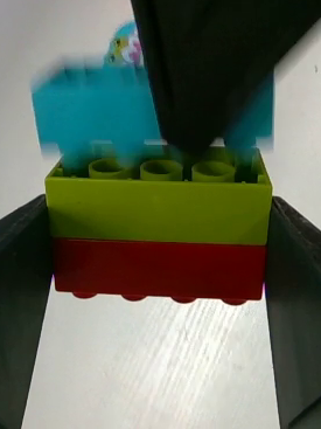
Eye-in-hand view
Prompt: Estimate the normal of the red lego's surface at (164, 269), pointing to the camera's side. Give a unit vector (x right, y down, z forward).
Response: [-0.11, 0.48, -0.87]

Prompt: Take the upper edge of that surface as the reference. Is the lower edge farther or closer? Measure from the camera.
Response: farther

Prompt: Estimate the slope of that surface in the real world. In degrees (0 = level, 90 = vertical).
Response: 40°

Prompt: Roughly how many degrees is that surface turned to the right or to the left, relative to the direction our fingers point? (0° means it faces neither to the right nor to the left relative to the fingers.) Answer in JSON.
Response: {"direction": "left", "degrees": 5}

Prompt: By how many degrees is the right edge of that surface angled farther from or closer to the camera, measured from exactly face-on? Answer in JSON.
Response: {"direction": "closer", "degrees": 7}

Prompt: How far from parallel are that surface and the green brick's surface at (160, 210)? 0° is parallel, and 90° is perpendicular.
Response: 1°

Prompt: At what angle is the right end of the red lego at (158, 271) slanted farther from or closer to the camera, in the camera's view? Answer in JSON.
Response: {"direction": "closer", "degrees": 7}

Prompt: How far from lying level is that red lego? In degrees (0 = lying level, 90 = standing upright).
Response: 19°

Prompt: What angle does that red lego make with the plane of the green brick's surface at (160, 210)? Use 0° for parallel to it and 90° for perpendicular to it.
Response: 1°

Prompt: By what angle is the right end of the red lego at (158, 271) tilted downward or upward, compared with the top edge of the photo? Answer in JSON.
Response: {"direction": "down", "degrees": 1}

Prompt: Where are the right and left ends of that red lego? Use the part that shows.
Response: (265, 273) and (50, 268)

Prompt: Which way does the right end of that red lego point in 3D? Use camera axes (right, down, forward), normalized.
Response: [0.99, 0.01, -0.12]

